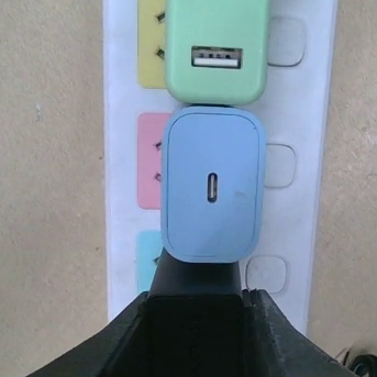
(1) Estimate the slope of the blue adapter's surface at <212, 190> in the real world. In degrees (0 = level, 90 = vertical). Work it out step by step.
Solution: Normal (right, down, forward): [-0.03, 0.12, -0.99]
Up: [-0.02, 0.19, -0.98]
Result: 5°
